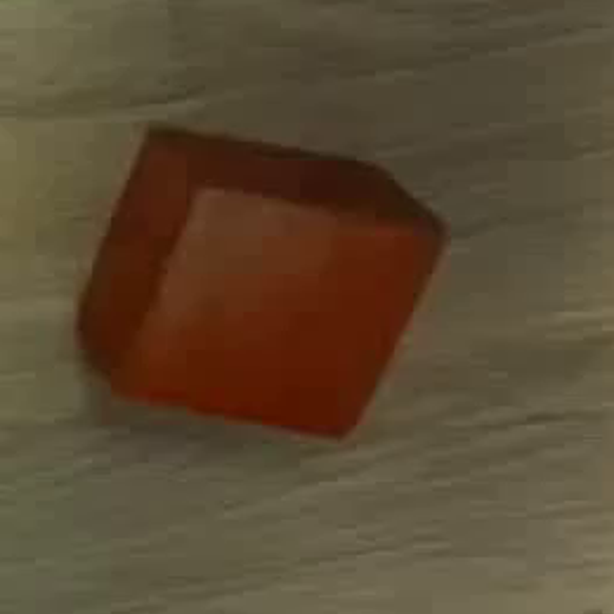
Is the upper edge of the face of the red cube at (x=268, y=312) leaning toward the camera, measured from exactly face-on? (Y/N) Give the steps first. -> Normal (right, down, forward): (0.20, 0.30, -0.93)
Result: Y
